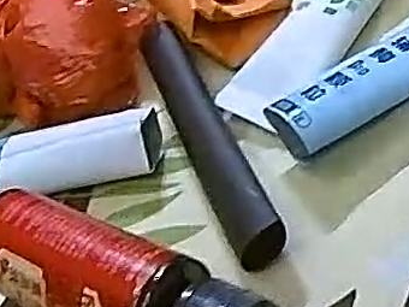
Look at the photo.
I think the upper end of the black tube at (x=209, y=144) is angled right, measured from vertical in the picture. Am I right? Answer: no
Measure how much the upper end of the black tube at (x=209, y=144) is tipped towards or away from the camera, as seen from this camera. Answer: away from the camera by 50 deg
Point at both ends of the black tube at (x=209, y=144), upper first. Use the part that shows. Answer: (x=151, y=23) and (x=272, y=262)
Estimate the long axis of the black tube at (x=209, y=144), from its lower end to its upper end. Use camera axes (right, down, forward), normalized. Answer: [-0.31, -0.60, 0.74]
